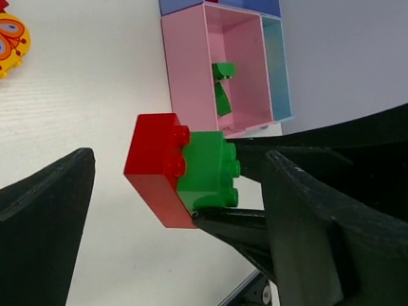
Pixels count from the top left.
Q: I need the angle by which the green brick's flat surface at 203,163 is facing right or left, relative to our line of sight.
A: left by 8 degrees
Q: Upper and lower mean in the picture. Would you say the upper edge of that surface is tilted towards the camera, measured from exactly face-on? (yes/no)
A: no
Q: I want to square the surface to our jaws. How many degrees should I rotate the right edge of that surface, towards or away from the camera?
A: turn it away from the camera by 9 degrees
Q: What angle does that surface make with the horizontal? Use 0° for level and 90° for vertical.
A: 64 degrees
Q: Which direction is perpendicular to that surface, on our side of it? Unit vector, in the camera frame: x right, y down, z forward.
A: [-0.12, -0.47, -0.87]
